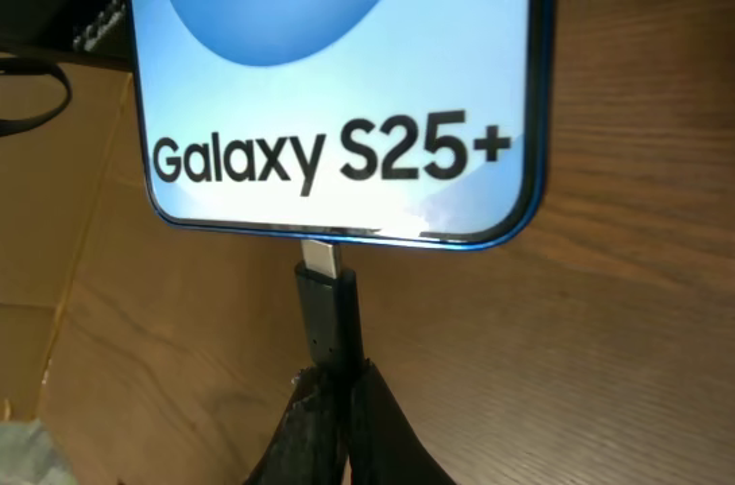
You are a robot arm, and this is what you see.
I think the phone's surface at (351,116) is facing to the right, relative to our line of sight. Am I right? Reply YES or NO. NO
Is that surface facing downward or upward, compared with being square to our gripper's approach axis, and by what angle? up by 10°
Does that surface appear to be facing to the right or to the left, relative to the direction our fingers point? left
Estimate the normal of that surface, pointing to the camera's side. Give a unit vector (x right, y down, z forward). [-0.36, 0.23, -0.90]
